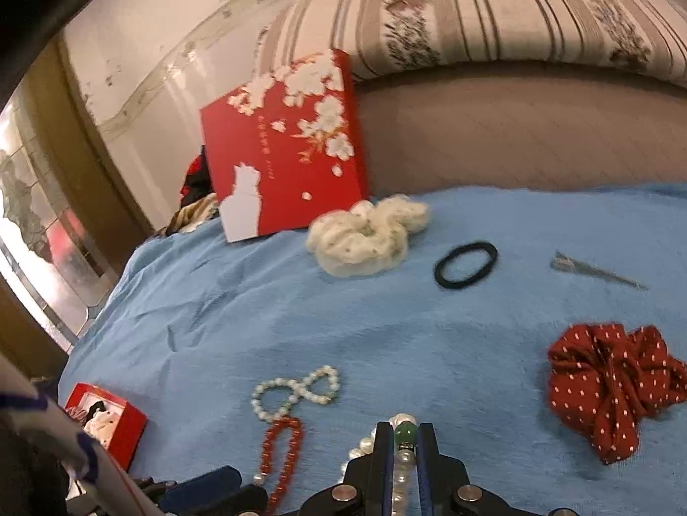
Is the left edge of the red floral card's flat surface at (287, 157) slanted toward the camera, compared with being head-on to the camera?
No.

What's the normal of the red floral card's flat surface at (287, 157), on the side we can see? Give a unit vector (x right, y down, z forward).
(-0.37, 0.34, -0.87)

